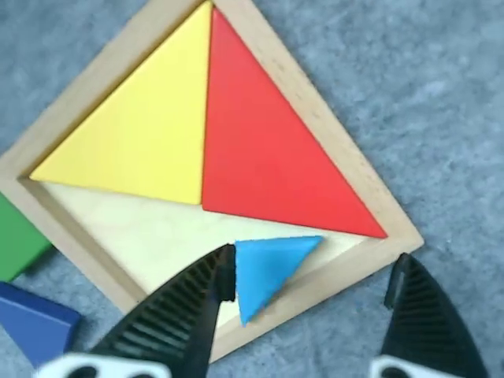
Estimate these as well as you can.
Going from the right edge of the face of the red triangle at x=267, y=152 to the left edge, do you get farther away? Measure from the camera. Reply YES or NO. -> YES
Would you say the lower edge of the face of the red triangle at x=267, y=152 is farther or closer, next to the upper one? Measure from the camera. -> farther
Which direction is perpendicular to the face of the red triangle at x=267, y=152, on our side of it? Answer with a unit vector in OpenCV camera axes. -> x=-0.19, y=0.35, z=-0.92
